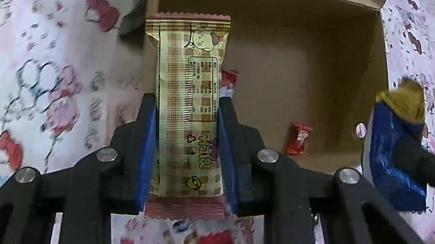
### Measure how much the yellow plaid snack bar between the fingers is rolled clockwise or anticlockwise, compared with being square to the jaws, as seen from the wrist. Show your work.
Ends: upper [193, 14]; lower [184, 197]
Axis, lower to upper (right, down, forward): [0.04, -0.99, -0.13]
Fingers: [-0.12, -0.55, 0.83]
Result: 3 deg clockwise

